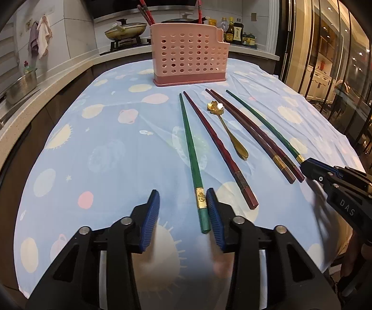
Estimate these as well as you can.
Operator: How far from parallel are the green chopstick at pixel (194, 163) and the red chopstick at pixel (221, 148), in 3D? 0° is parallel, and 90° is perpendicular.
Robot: 10 deg
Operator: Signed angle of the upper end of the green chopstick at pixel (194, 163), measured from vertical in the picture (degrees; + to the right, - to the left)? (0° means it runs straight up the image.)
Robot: -11
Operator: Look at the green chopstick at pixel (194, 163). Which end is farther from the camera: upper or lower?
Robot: upper
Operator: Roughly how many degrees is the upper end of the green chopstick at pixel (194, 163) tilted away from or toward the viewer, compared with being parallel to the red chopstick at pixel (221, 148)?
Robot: 4 deg away
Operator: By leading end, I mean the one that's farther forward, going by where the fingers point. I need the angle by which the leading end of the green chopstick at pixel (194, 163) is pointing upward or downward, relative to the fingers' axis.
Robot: 31 deg up
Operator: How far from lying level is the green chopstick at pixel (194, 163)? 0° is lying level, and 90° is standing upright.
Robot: 1 deg
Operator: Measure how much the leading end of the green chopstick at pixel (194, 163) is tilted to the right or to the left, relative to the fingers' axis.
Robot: 6 deg left
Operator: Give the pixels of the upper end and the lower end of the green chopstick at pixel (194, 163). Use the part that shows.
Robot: (180, 93) and (206, 233)
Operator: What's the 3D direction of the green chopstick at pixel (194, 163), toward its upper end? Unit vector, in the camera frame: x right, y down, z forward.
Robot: x=-0.11, y=-0.72, z=0.68
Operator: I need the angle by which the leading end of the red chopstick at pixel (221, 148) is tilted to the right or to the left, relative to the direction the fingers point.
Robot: 17 deg left
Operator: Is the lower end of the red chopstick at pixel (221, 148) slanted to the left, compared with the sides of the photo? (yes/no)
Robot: no
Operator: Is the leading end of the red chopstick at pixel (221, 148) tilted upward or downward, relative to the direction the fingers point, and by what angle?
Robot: 32 deg up
